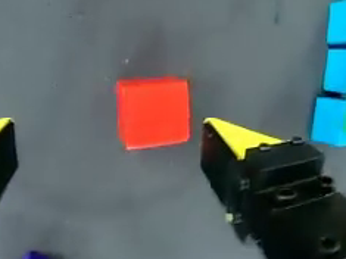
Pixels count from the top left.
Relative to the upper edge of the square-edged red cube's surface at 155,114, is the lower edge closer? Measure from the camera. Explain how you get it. Normal (right, down, forward): [0.29, 0.23, -0.93]
Result: nope
